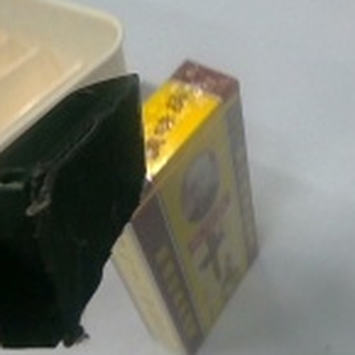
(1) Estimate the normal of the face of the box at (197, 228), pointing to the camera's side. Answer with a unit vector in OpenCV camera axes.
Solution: x=0.78, y=0.41, z=-0.47
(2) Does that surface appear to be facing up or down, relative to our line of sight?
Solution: Down.
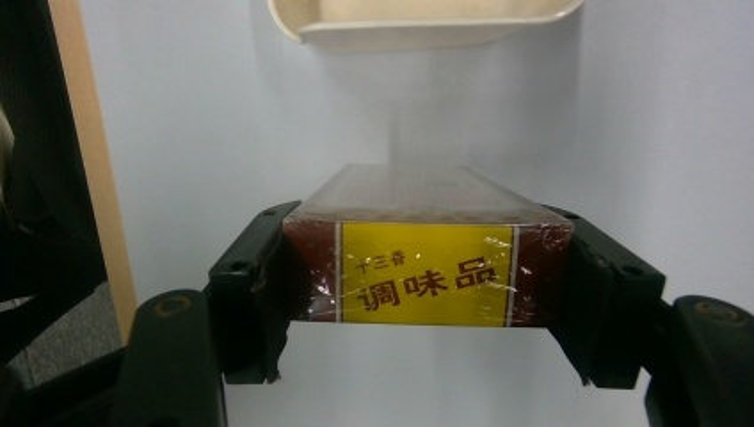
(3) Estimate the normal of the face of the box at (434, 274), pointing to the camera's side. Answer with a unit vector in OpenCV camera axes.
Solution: x=0.00, y=0.25, z=-0.97
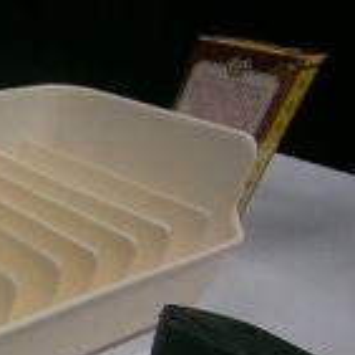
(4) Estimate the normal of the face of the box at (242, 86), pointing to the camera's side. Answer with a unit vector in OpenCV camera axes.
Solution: x=-0.45, y=0.02, z=-0.89
